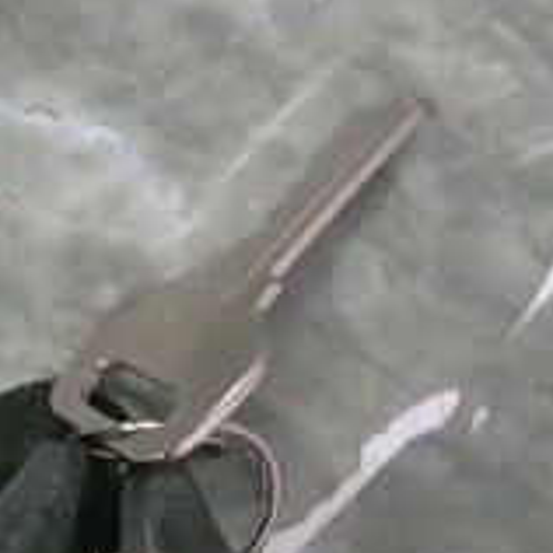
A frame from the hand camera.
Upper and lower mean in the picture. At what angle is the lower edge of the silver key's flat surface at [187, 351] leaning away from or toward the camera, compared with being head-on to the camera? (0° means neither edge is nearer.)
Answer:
Toward by 23 deg.
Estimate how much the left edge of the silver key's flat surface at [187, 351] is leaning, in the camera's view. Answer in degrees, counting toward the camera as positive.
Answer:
-5
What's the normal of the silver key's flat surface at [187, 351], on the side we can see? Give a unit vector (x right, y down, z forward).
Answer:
(-0.02, -0.43, -0.90)
